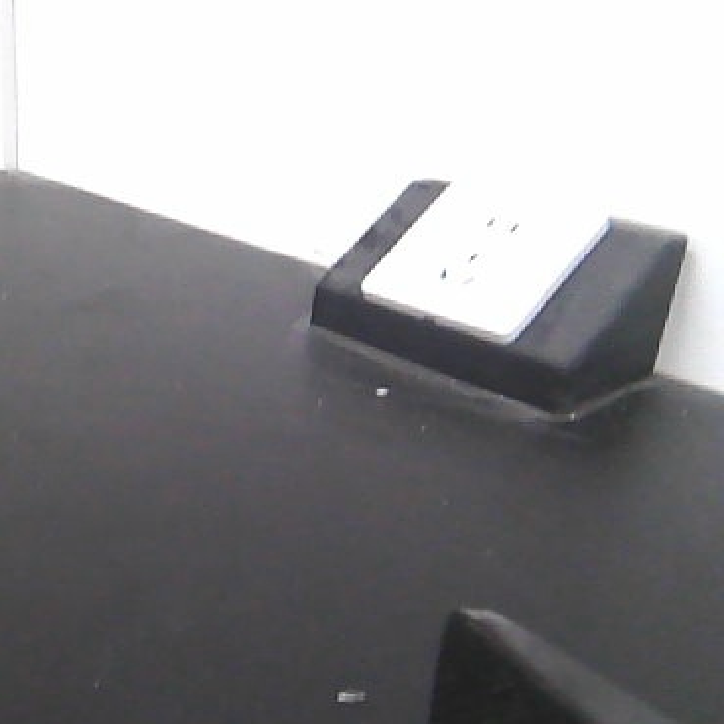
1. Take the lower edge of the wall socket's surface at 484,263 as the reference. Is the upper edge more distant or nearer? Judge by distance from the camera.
more distant
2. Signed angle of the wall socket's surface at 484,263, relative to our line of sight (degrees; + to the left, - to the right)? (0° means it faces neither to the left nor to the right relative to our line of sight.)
11
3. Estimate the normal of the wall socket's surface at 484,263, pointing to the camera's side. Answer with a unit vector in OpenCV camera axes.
(-0.20, -0.68, -0.70)
